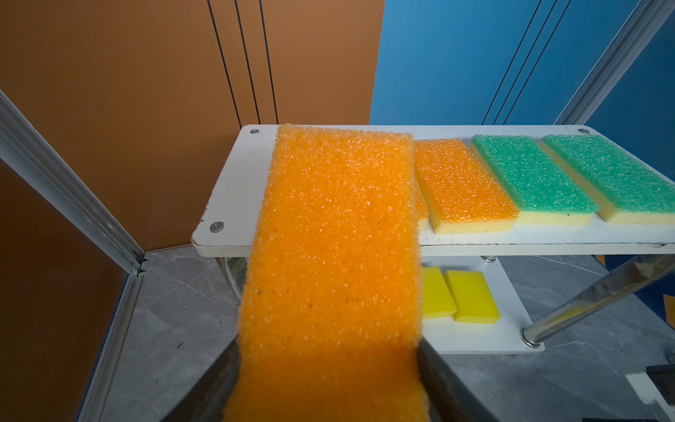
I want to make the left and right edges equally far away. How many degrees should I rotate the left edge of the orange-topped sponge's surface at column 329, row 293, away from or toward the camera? 0 degrees
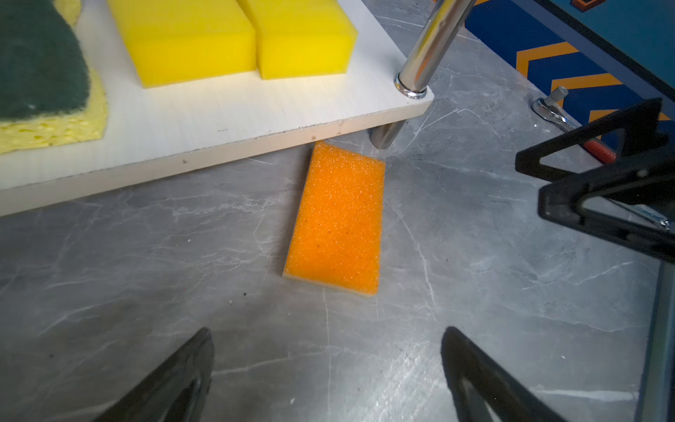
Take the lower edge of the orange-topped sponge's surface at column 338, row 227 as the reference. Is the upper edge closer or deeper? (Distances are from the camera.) deeper
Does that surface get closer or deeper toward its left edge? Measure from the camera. closer
